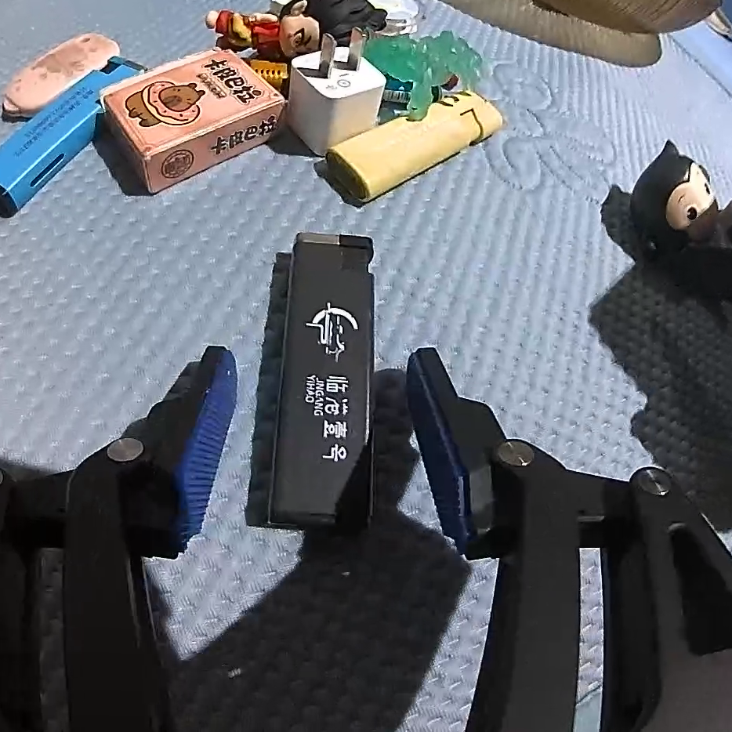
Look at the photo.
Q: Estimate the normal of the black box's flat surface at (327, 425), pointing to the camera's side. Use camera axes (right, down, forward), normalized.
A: x=0.17, y=-0.30, z=-0.94
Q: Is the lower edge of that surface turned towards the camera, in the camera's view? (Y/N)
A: Y
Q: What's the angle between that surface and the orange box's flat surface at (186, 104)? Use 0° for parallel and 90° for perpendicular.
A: 3°
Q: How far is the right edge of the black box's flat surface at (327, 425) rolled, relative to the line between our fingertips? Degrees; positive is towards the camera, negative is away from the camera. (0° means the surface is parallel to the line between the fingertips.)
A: -4
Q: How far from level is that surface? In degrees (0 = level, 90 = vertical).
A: 3°
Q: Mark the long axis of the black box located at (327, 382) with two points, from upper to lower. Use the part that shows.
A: (326, 234) and (327, 529)
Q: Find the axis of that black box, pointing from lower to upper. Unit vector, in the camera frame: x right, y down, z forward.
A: x=-0.04, y=-0.95, z=0.31
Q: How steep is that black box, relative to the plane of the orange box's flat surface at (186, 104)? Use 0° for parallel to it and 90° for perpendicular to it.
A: 2°
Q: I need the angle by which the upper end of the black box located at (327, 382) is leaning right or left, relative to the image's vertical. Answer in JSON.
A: {"direction": "none", "degrees": 0}
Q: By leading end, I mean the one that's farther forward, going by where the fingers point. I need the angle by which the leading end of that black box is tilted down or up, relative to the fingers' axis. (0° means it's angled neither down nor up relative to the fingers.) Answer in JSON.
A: {"direction": "up", "degrees": 41}
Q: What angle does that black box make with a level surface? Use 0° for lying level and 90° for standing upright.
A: 2°
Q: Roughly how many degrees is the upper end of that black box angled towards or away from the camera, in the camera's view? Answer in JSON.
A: {"direction": "away", "degrees": 18}
